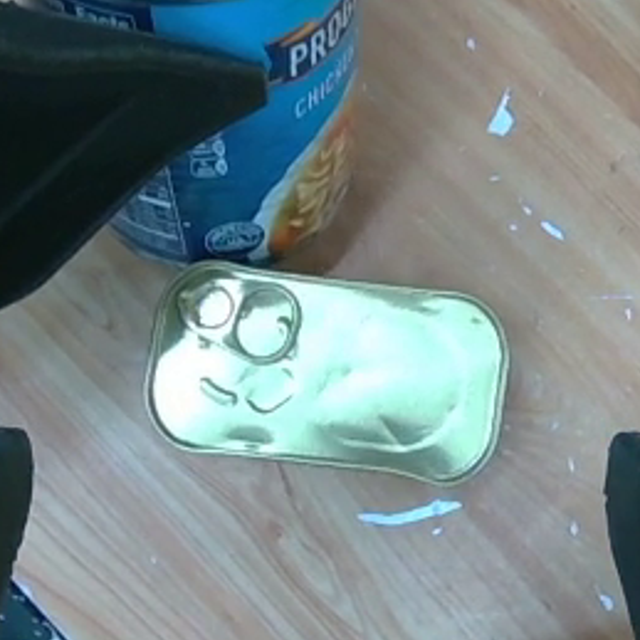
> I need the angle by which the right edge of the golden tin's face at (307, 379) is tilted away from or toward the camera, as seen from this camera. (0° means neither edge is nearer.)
1 degree toward.
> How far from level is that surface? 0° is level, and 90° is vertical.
3 degrees.
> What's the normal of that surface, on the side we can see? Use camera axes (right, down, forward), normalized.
(-0.01, -0.03, -1.00)
